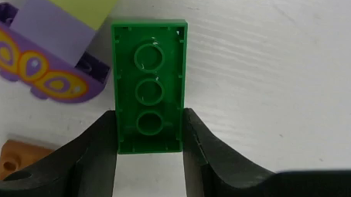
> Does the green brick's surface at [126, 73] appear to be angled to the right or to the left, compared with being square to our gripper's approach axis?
To the right.
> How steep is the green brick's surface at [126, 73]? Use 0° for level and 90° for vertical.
5 degrees.
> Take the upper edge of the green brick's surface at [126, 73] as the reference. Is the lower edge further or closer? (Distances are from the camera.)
Further.
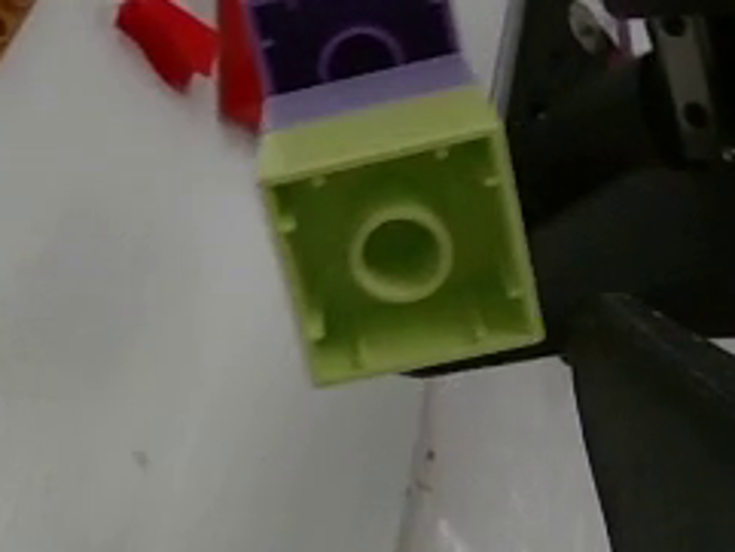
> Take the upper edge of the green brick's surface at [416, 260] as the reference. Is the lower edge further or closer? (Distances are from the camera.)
Further.
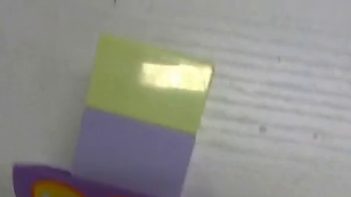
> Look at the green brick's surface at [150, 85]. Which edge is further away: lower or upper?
The upper edge.
